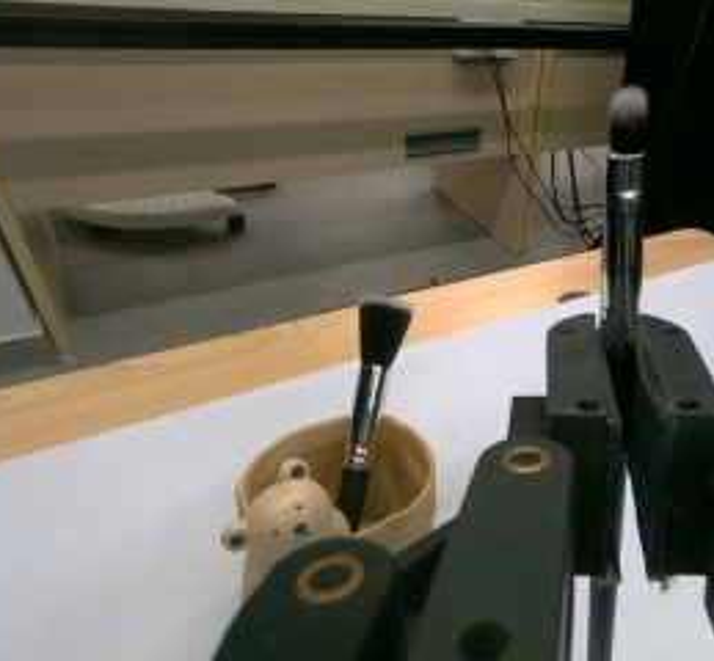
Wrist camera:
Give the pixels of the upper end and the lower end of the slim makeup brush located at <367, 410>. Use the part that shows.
<388, 297> and <344, 529>
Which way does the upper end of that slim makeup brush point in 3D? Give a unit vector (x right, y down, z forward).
(0.19, -0.98, 0.06)
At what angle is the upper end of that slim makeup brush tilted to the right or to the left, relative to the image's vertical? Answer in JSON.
{"direction": "right", "degrees": 11}
